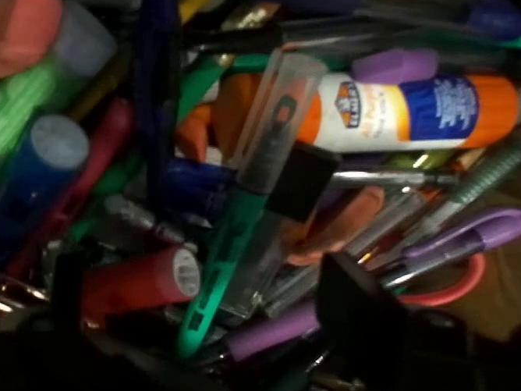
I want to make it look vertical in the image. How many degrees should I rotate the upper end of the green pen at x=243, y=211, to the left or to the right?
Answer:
Turn it to the left by 22 deg
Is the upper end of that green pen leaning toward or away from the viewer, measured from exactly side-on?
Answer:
Toward the viewer
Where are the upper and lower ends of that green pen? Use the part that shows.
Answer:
x=306, y=55 and x=184, y=359
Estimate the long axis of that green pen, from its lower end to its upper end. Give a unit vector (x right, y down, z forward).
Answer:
x=0.33, y=-0.83, z=-0.45
